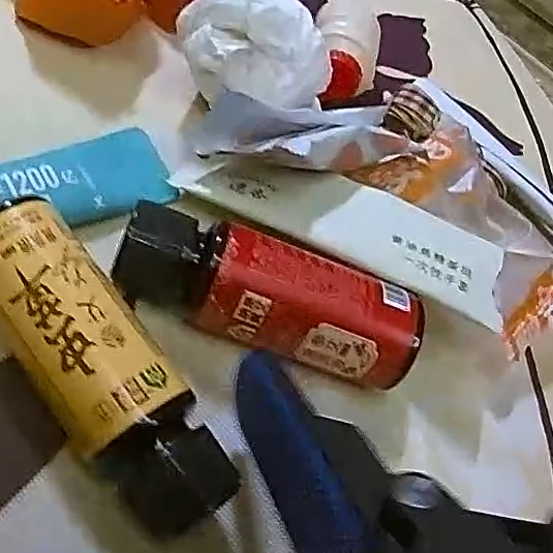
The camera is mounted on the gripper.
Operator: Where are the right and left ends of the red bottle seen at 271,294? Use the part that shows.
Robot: 416,352 and 123,235
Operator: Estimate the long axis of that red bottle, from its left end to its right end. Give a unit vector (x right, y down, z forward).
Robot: [0.91, 0.36, 0.18]
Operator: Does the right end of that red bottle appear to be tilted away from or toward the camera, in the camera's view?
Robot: away from the camera
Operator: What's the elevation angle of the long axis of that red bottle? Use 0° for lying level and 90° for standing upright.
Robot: 3 degrees
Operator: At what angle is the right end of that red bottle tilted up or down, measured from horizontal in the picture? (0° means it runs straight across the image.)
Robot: down by 22 degrees
